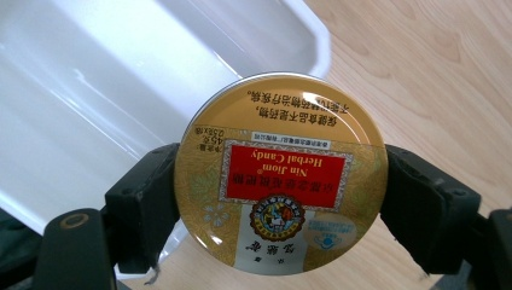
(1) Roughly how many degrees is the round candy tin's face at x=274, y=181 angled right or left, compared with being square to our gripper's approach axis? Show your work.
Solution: Normal (right, down, forward): x=0.02, y=0.24, z=-0.97
Fingers: x=-0.01, y=-0.31, z=0.95
Result: Right by 1°
